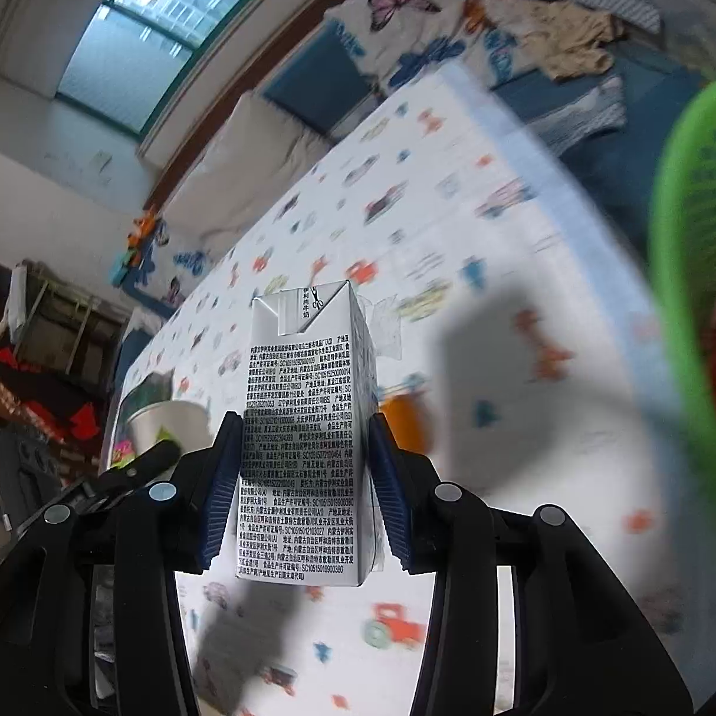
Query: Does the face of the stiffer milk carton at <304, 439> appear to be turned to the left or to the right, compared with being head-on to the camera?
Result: Left
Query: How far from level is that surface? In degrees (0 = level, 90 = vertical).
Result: 31 degrees
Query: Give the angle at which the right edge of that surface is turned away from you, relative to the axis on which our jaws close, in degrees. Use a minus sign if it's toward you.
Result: -18
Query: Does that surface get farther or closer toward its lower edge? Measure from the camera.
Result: Closer
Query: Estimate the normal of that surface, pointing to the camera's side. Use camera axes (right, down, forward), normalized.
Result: (-0.17, -0.39, -0.90)
